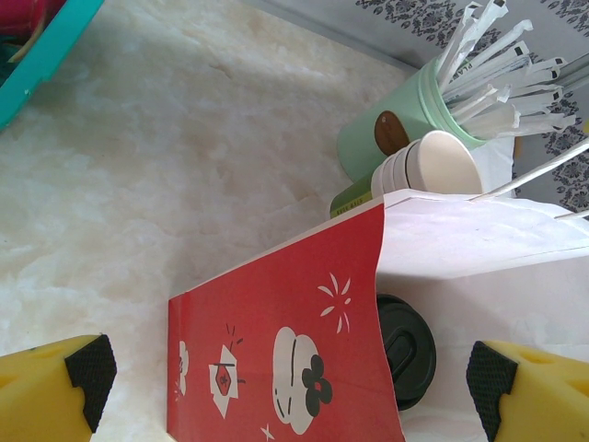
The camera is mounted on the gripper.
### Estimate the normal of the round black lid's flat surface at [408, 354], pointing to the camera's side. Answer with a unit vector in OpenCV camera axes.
(0.45, -0.26, -0.86)

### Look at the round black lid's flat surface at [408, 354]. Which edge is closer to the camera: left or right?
Left

